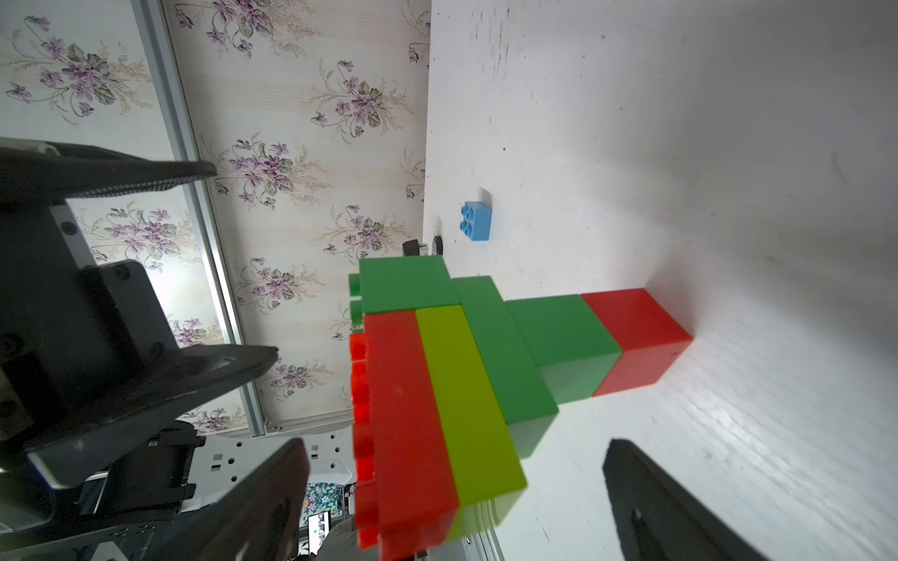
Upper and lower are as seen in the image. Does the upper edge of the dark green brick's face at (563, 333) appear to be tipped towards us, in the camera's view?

no

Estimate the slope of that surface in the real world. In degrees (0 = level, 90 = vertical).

89°

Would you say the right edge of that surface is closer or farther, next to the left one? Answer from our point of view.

farther

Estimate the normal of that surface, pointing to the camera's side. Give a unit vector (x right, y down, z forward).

(0.12, -0.76, -0.64)

